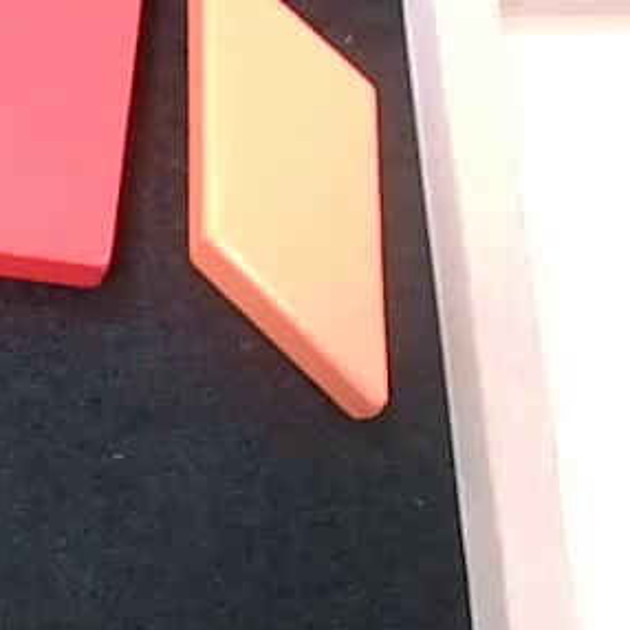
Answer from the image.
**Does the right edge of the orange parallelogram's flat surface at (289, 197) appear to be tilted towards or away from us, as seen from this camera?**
away

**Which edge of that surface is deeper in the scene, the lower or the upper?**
upper

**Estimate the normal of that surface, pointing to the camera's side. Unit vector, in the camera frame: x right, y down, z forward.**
(0.40, -0.33, -0.86)

